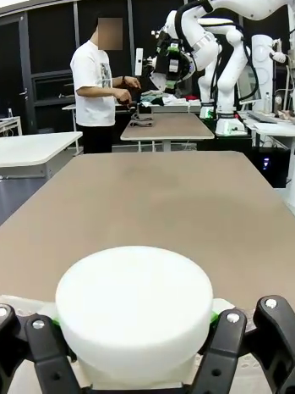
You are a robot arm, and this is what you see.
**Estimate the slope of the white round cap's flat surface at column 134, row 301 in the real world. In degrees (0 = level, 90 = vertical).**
4 degrees

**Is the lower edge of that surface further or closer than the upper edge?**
Closer

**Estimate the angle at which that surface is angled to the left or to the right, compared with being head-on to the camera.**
Left by 4 degrees

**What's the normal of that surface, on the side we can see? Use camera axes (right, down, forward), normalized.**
[-0.04, -0.89, -0.45]

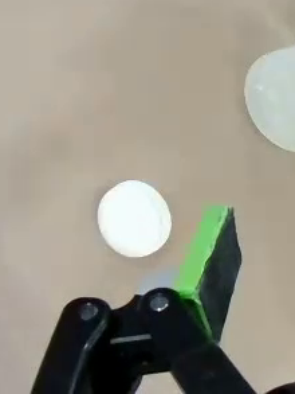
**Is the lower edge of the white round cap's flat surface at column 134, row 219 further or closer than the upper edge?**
Closer

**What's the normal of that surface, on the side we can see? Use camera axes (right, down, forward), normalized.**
[0.49, -0.26, -0.83]

